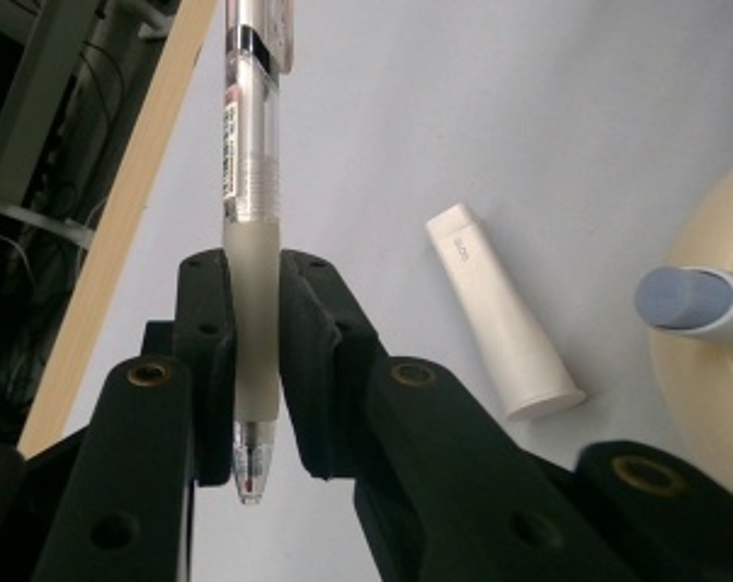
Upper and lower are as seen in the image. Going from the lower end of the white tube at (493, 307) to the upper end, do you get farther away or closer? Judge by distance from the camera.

Farther away.

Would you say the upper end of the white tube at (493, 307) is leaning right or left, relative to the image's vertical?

Left.

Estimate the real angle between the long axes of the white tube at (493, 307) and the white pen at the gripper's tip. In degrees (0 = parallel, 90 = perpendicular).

31 degrees.

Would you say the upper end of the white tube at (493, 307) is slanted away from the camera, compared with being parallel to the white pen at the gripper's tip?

Yes.

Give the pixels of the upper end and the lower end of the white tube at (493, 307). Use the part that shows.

(443, 212) and (549, 412)

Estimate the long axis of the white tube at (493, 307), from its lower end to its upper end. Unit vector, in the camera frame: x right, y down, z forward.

(-0.32, -0.84, 0.44)

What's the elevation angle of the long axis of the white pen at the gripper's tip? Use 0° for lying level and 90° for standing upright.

13 degrees.

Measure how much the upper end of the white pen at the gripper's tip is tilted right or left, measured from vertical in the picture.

1 degree left.

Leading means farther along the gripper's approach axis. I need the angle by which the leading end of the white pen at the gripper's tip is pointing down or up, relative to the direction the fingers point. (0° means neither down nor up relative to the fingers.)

70 degrees up.

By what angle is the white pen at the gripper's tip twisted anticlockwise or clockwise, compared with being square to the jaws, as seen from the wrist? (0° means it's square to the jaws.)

1 degree anticlockwise.

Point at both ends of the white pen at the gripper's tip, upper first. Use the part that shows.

(250, 0) and (257, 503)

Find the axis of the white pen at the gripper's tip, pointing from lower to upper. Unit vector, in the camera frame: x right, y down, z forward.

(-0.02, -1.00, 0.04)

